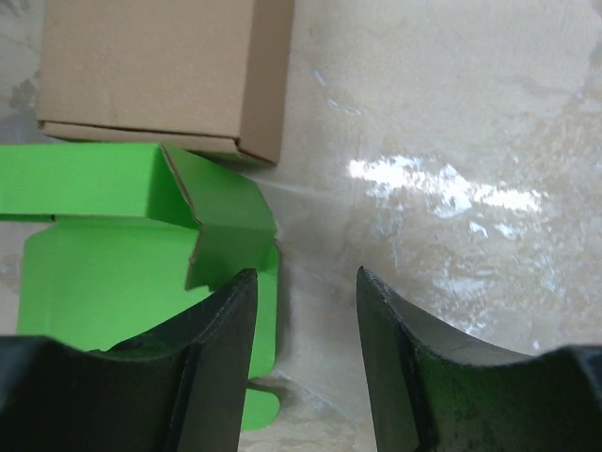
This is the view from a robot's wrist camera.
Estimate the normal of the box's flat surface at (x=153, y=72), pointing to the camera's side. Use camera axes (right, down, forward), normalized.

(-0.22, 0.04, -0.98)

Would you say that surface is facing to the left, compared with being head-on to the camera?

Yes.

